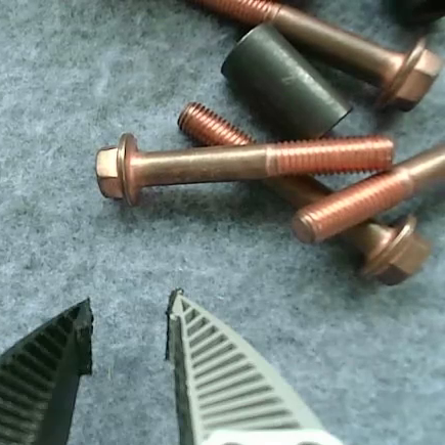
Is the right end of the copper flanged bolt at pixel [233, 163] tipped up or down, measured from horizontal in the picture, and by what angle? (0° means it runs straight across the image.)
4 degrees up.
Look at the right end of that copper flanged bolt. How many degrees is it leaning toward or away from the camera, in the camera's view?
1 degree away.
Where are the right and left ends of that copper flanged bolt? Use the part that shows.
[393, 151] and [96, 174]
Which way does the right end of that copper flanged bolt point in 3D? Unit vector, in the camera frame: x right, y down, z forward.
x=1.00, y=-0.04, z=0.00
